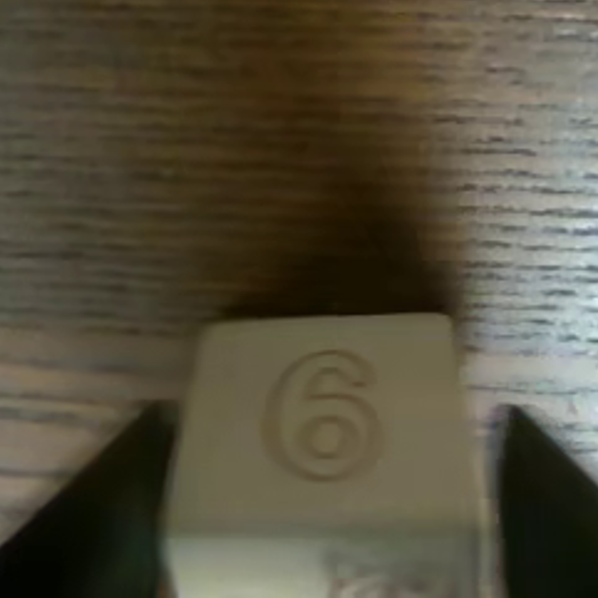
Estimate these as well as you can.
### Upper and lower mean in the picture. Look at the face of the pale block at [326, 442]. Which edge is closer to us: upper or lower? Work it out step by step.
Normal (right, down, forward): [-0.09, -0.74, -0.67]
Result: Lower

